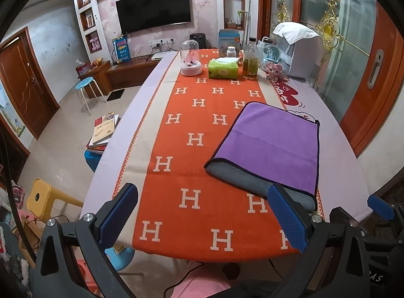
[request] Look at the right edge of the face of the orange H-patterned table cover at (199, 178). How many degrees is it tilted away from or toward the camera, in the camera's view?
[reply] 4 degrees toward.
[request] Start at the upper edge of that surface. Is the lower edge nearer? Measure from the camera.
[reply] Yes.
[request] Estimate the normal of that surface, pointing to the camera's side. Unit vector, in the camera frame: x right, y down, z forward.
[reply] x=-0.05, y=-0.61, z=-0.79
